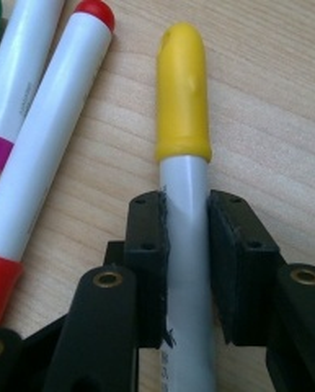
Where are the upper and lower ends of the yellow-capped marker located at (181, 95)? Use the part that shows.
(180, 22) and (182, 161)
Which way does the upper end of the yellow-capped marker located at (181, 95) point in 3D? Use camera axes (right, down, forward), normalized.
x=0.01, y=-0.97, z=0.23
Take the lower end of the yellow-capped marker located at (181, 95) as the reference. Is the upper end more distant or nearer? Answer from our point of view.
more distant
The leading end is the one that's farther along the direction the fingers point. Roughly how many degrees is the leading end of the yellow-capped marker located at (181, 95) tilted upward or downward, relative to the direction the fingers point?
up by 59°
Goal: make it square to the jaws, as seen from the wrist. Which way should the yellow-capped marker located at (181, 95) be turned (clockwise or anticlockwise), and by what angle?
0°
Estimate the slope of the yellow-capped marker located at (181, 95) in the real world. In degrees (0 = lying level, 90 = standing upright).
0°
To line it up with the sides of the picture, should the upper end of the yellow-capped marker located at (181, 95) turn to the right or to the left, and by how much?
turn it right by 1°
